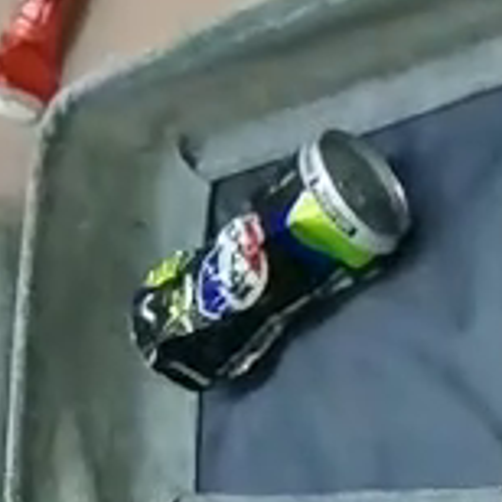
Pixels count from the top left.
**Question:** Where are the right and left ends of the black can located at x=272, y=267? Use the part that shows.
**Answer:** x=393, y=169 and x=151, y=366

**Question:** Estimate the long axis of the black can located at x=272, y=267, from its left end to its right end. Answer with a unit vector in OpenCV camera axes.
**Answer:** [0.67, -0.57, -0.47]

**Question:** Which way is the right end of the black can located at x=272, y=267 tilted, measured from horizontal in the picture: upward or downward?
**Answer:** upward

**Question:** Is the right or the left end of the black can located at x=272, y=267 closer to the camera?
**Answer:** the right end

